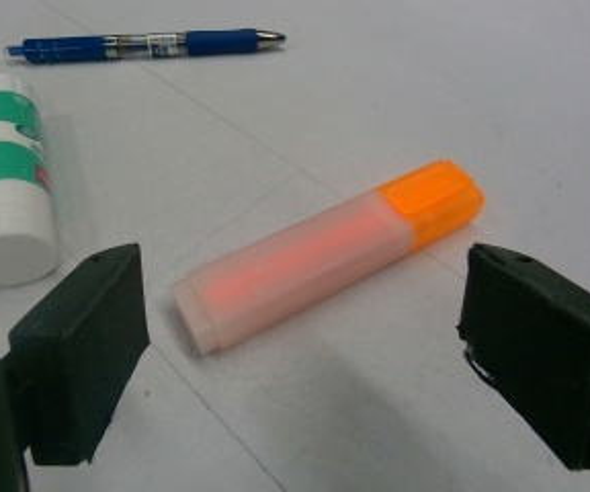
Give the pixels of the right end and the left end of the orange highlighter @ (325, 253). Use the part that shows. (475, 179) and (186, 322)
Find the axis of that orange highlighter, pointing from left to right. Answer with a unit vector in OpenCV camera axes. x=0.85, y=-0.40, z=0.34
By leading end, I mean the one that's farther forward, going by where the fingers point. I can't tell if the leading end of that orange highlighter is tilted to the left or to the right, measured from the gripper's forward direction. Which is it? Right.
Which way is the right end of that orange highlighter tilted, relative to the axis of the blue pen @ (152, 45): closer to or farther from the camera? Farther.
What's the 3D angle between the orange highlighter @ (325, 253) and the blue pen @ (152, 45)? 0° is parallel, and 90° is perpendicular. 23°.
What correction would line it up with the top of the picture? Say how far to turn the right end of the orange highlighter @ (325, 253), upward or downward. Turn it 26° down.
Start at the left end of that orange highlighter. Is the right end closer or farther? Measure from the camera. Farther.
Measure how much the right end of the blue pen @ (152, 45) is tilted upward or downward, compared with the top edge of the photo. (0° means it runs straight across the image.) 3° up.
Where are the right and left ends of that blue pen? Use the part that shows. (283, 39) and (7, 52)
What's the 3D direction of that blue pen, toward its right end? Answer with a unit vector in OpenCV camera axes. x=0.99, y=-0.08, z=0.15
